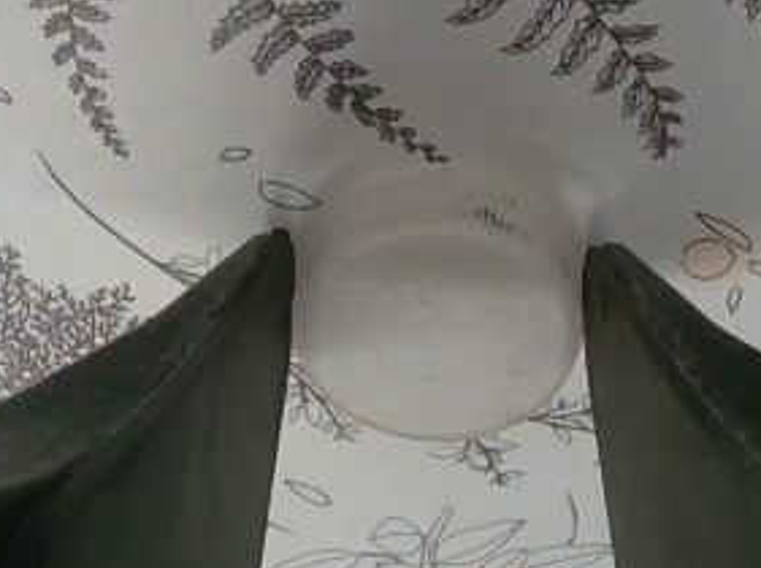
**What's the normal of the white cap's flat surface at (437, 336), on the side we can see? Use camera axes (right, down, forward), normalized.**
[-0.08, 0.56, -0.82]

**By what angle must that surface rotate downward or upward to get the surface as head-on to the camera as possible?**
turn it up by 37 deg

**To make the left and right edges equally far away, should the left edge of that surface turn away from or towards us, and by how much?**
turn it towards us by 3 deg

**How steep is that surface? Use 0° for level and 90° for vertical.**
5 deg

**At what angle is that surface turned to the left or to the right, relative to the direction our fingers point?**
left by 2 deg

